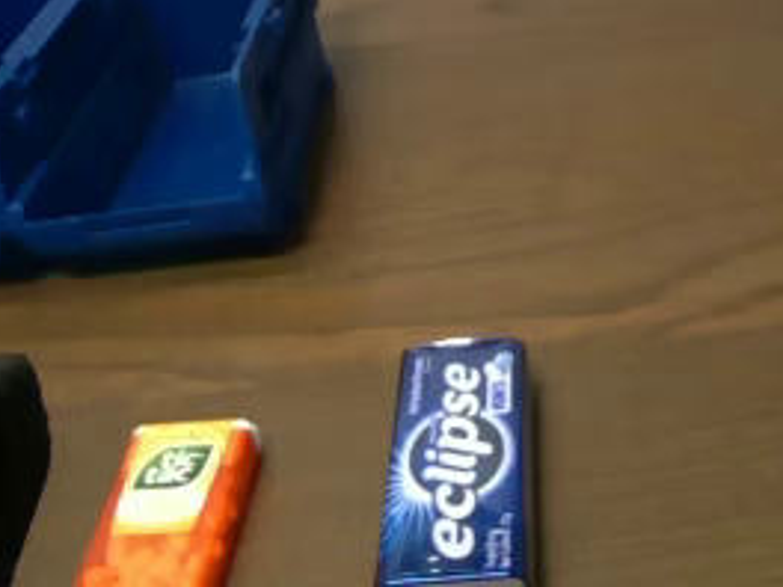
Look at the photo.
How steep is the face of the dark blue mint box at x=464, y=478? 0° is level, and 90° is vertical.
2°.

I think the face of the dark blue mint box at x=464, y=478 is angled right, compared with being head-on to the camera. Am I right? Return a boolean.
False

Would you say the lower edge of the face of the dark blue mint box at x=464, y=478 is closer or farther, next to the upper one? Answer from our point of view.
Closer.

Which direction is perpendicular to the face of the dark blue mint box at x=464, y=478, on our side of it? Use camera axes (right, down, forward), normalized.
(-0.19, -0.69, -0.70)

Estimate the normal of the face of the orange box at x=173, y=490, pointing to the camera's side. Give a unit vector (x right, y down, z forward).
(-0.16, -0.71, -0.68)

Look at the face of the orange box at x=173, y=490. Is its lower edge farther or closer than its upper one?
Closer.

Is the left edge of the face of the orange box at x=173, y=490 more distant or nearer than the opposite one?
More distant.

